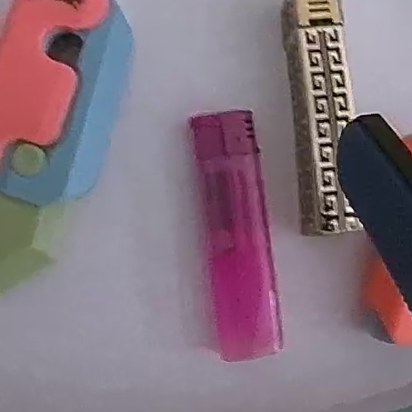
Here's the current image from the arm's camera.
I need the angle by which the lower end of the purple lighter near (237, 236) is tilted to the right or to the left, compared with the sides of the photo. 5 degrees to the right
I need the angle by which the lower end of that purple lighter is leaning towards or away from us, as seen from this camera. 5 degrees away from us
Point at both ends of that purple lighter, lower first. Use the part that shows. (247, 360) and (224, 110)
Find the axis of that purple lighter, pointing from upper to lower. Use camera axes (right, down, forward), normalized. x=0.11, y=0.99, z=0.02
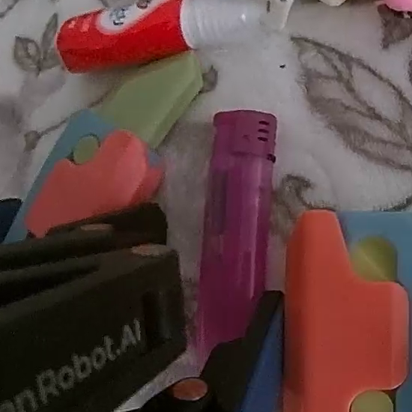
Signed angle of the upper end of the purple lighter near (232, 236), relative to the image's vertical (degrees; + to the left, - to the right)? -6
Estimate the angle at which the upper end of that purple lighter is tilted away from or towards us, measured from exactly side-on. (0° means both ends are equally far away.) 4 degrees away from us
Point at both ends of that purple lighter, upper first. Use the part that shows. (249, 109) and (223, 363)
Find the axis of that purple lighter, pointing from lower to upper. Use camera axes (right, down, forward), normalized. x=0.13, y=-0.98, z=0.12
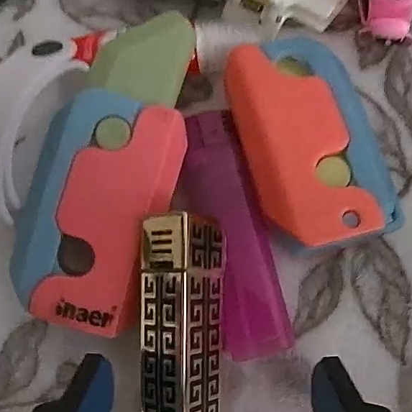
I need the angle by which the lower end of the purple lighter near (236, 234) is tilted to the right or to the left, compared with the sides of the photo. 17 degrees to the right
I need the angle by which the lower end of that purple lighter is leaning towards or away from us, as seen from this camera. 13 degrees towards us
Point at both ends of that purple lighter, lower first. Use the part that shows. (271, 356) and (199, 113)
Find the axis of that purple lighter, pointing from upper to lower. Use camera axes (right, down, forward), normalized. x=0.26, y=0.92, z=-0.28
